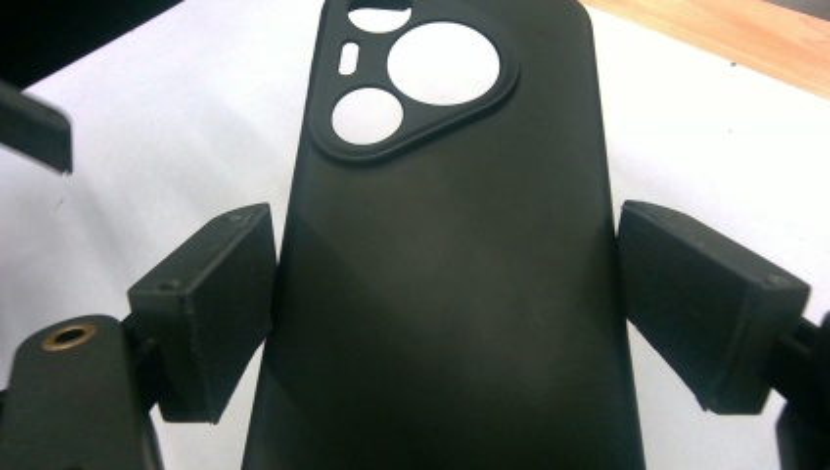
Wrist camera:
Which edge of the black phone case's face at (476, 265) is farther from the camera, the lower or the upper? The upper edge.
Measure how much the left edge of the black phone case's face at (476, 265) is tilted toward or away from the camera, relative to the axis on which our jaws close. 3 deg away from the camera.
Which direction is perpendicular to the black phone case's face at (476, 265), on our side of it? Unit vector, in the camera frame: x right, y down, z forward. [-0.04, -0.41, -0.91]
